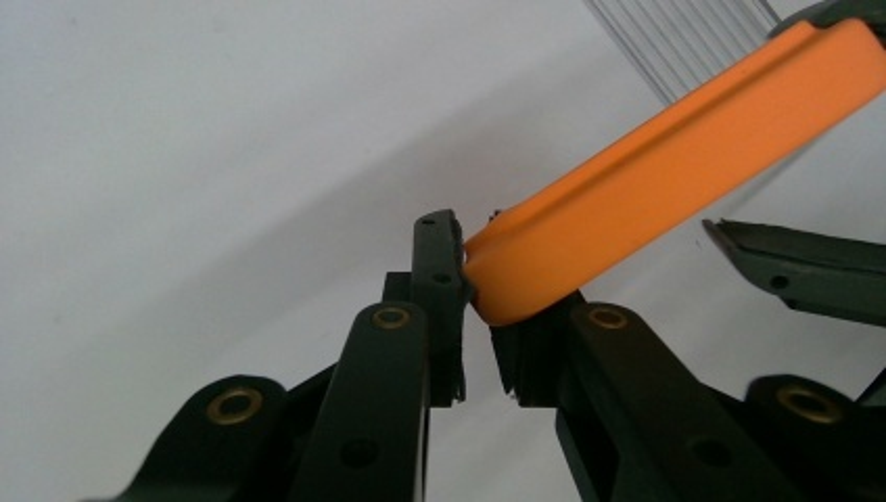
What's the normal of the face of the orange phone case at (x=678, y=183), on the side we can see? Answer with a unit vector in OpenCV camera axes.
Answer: (-0.11, 0.16, -0.98)
